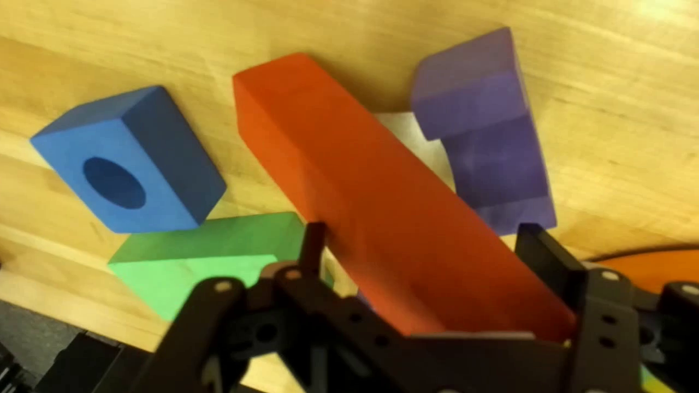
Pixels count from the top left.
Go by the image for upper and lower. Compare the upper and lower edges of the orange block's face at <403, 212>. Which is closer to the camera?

lower

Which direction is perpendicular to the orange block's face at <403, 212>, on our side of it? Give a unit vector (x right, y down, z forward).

x=0.03, y=-0.56, z=-0.83

